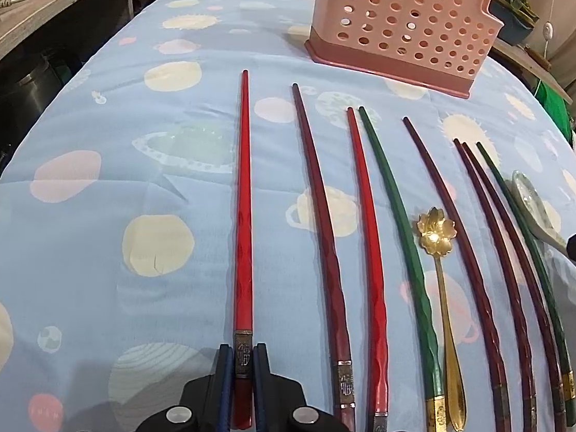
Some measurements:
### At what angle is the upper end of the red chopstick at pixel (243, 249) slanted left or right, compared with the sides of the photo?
0°.

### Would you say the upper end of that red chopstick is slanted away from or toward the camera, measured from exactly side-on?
Away from the camera.

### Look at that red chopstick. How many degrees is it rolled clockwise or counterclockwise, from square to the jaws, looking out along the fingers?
1° clockwise.

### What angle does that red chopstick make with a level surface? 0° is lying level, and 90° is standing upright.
0°.

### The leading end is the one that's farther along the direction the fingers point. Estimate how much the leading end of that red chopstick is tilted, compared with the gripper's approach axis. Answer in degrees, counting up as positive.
49

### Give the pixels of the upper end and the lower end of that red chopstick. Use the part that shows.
(245, 70) and (242, 429)

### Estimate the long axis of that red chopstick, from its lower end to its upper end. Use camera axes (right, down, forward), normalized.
x=-0.06, y=-0.82, z=0.57

